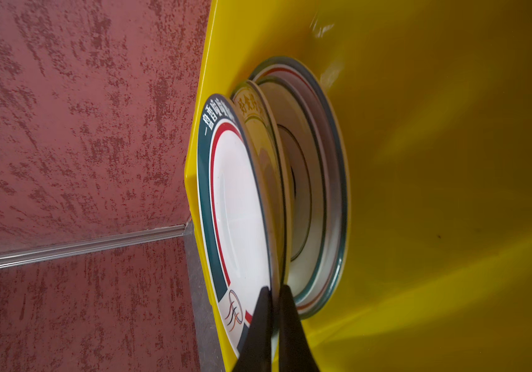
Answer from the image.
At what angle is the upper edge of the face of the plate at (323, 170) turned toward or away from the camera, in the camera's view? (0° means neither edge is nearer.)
Toward by 2°
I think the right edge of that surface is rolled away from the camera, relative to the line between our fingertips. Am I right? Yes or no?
No
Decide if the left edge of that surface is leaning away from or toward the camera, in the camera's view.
Away
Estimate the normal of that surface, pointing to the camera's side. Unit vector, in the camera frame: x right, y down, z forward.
(-0.89, 0.06, -0.45)
